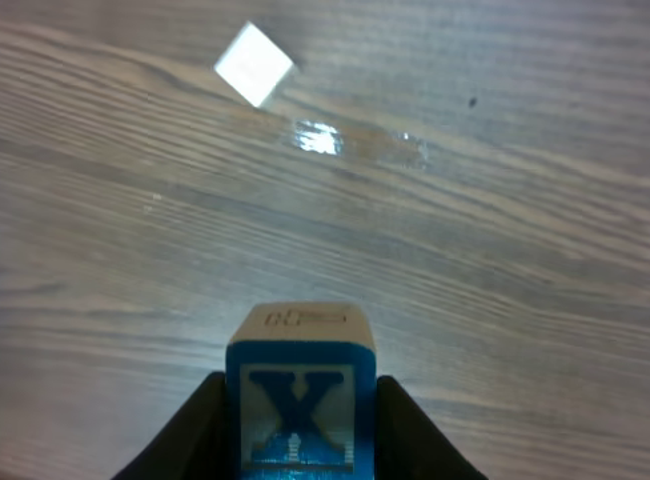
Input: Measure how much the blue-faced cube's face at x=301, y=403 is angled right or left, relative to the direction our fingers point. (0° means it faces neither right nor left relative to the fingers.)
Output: 0 degrees
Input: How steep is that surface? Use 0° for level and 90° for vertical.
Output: 15 degrees
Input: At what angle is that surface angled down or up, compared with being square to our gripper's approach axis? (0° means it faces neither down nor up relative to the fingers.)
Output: Up by 23 degrees
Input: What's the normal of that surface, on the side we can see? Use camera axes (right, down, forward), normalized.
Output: [0.02, 0.03, -1.00]
